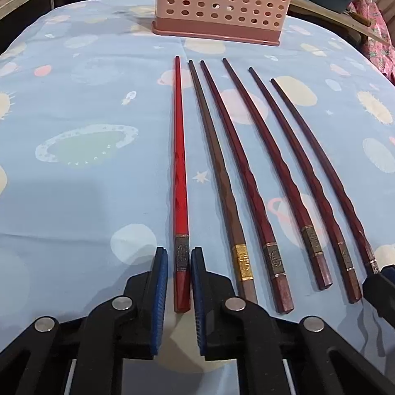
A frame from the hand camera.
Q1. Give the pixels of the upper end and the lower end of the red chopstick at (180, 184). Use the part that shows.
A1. (177, 56) and (182, 312)

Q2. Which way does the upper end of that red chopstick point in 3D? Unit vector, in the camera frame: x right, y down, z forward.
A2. x=-0.06, y=-0.85, z=0.53

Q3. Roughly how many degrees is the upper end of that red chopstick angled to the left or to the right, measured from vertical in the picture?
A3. left by 1 degree

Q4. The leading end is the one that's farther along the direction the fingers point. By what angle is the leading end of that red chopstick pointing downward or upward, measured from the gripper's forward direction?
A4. up by 40 degrees

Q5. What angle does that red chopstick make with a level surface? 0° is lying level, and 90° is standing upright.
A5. 0 degrees

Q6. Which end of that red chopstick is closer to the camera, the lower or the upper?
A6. lower

